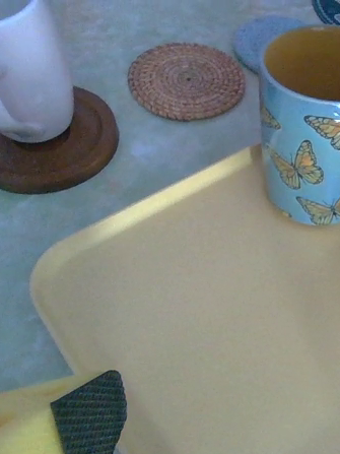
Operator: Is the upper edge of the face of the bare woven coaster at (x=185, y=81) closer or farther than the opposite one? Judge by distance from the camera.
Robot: farther
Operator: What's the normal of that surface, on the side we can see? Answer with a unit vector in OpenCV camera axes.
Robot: x=-0.13, y=-0.53, z=-0.84
